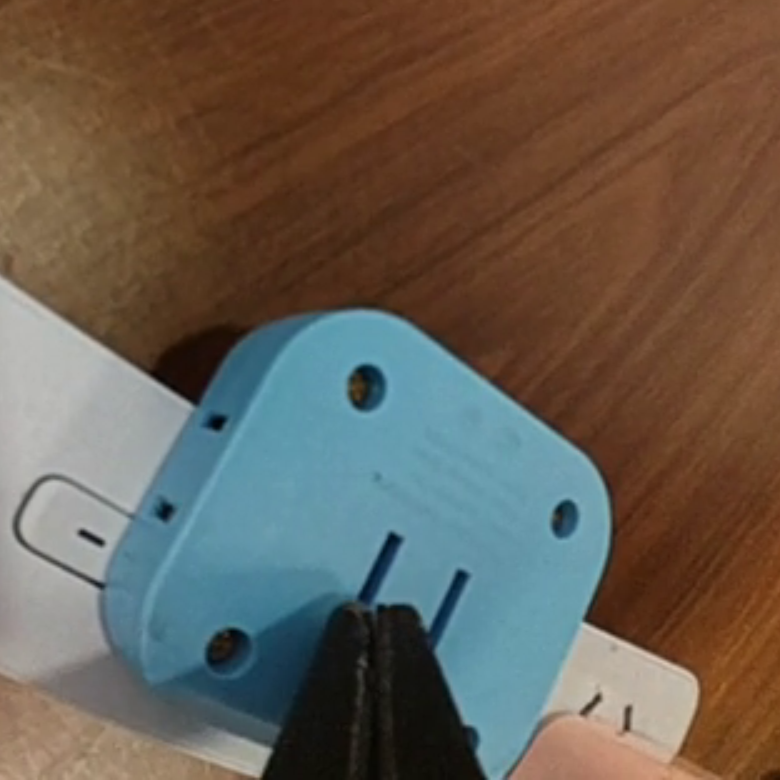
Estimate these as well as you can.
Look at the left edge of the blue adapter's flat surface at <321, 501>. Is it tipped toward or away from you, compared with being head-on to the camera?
Toward me

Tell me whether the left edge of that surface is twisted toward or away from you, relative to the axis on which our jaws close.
Toward me

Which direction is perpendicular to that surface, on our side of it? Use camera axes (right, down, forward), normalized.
(0.51, 0.04, -0.86)

